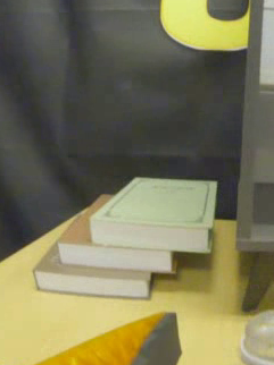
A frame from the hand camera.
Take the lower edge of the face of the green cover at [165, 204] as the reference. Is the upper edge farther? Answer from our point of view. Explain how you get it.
Normal (right, down, forward): x=-0.01, y=-0.97, z=-0.26
Result: Yep.
